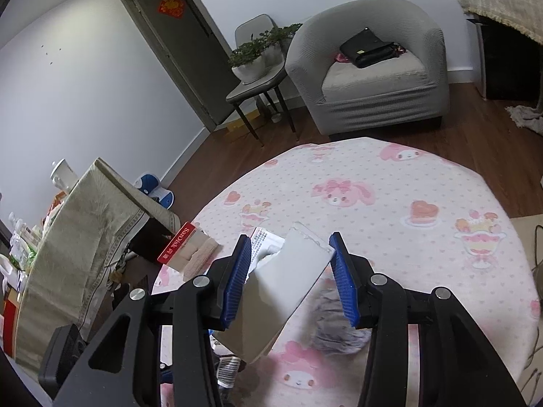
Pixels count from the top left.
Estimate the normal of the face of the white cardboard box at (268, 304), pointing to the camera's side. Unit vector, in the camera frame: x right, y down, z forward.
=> (-0.02, -0.22, -0.98)
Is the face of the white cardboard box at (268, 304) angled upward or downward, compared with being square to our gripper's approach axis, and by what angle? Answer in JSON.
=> {"direction": "up", "degrees": 33}
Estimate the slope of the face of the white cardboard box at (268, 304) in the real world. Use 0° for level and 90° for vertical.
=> 40°
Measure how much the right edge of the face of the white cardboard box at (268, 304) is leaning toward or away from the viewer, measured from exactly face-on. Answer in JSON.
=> {"direction": "toward", "degrees": 2}
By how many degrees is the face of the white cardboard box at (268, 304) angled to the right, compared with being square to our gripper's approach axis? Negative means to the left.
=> 4
